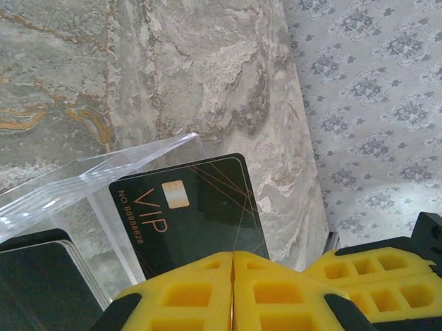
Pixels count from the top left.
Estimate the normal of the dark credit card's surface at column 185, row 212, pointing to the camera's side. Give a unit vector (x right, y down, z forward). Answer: (-0.08, 0.30, -0.95)
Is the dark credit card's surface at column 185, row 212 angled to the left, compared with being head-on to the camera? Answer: Yes.
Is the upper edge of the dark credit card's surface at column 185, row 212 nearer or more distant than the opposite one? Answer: Nearer.
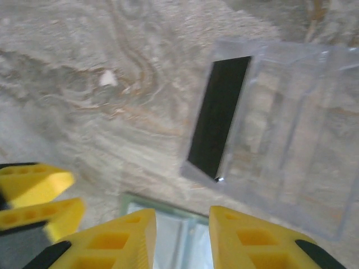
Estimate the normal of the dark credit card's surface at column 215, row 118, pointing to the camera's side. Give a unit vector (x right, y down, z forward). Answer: (-0.88, -0.19, -0.43)
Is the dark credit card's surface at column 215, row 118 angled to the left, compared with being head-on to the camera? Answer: Yes.
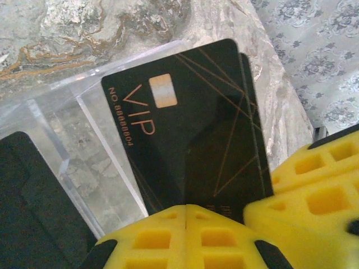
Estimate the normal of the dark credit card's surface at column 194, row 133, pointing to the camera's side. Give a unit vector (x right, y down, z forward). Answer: (-0.34, 0.33, -0.88)
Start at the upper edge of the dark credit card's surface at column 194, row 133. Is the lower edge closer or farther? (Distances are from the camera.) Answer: Farther.
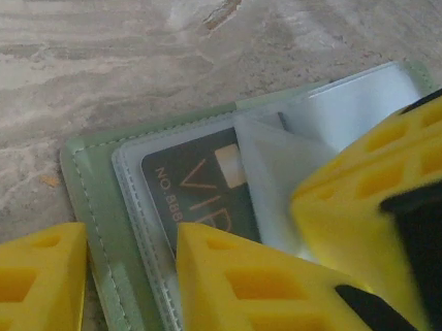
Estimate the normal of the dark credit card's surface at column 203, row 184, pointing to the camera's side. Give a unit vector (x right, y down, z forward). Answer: (0.52, -0.22, -0.82)
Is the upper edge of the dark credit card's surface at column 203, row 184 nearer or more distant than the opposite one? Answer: More distant.
